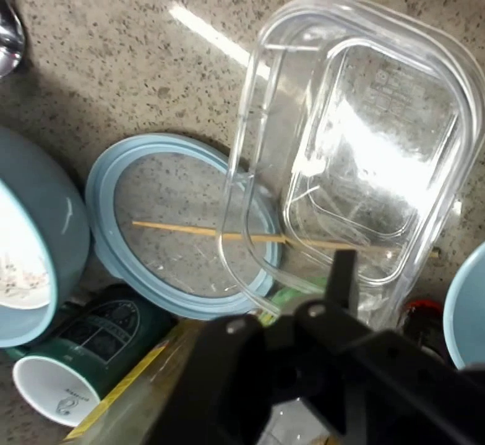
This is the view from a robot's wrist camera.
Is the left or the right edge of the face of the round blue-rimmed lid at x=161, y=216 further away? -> The left edge.
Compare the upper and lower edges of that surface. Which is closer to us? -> The upper edge.
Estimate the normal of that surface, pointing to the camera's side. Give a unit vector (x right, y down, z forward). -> [-0.46, 0.44, -0.77]
